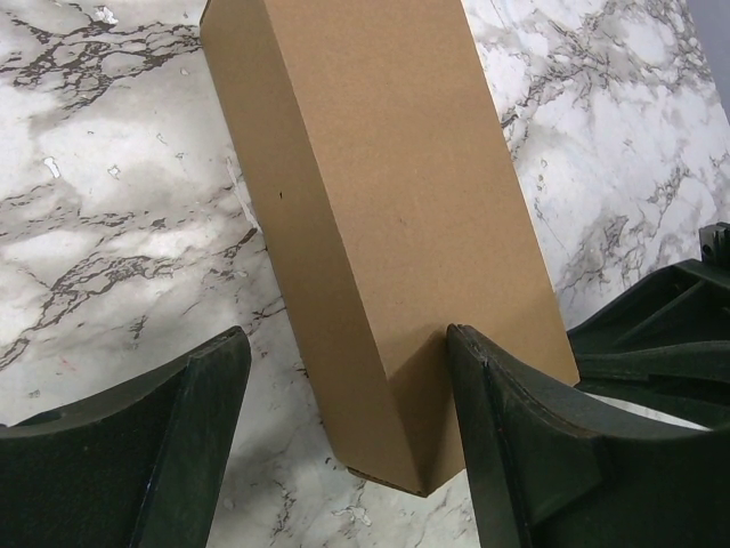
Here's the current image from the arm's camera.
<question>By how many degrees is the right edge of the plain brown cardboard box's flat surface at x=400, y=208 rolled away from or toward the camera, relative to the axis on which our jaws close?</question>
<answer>31° away from the camera</answer>
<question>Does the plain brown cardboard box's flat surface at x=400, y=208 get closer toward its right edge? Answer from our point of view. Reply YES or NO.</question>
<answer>NO</answer>
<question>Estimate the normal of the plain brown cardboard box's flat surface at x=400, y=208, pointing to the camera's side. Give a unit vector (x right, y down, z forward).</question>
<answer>(0.51, -0.16, -0.84)</answer>
